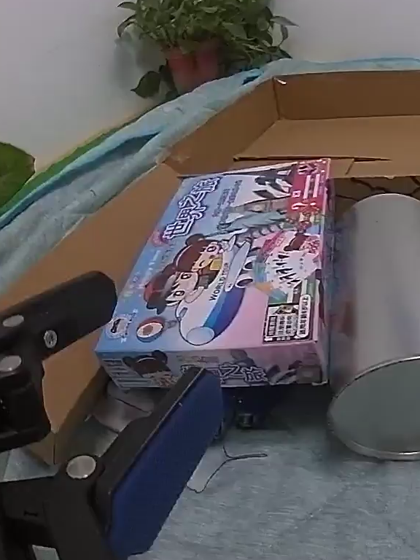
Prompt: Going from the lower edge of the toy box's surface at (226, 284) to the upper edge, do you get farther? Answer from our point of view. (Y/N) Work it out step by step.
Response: Normal (right, down, forward): (-0.33, -0.74, -0.58)
Result: Y

